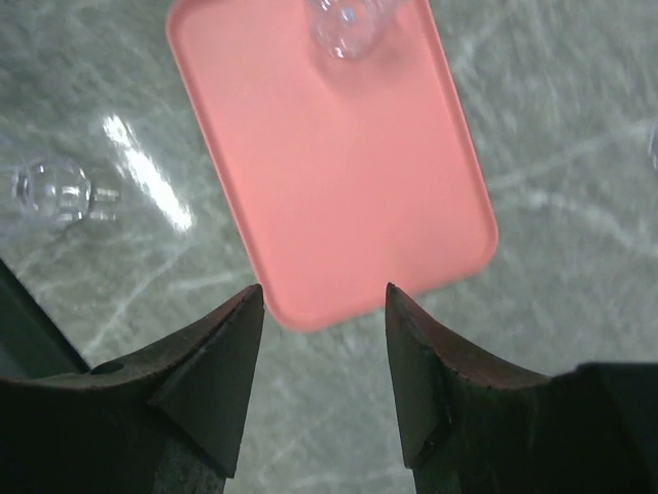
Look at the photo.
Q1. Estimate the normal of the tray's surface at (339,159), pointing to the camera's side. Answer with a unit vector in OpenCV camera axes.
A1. [0.04, 0.10, -0.99]

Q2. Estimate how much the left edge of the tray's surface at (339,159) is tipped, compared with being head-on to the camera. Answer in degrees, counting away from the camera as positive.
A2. -4

